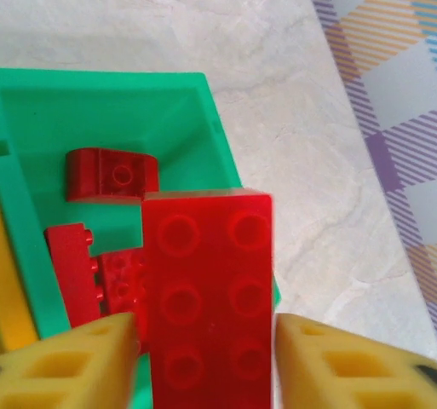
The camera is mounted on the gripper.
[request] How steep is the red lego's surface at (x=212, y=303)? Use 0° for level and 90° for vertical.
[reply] 34 degrees.
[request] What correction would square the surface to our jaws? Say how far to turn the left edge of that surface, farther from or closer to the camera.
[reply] Turn it 5 degrees farther from the camera.
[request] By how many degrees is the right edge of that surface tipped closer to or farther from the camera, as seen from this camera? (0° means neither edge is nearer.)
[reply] 7 degrees farther.
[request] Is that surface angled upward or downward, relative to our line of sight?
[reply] Down.
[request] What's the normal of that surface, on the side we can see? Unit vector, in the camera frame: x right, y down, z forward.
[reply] [0.13, 0.11, -0.98]
